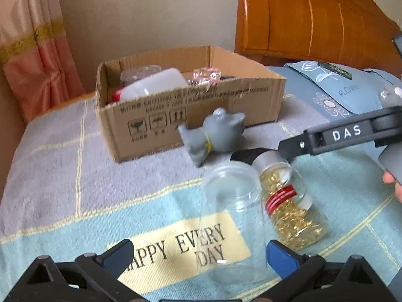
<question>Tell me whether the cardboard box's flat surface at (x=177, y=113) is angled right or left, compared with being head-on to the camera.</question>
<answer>Right</answer>
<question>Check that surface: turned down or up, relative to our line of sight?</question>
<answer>Down</answer>
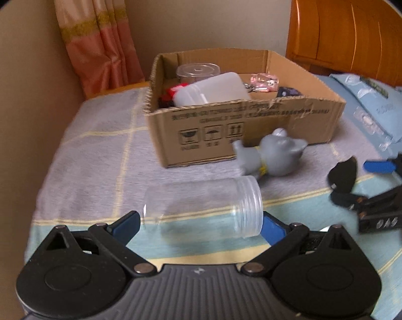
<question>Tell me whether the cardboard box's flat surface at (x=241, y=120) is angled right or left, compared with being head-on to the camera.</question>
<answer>Right</answer>
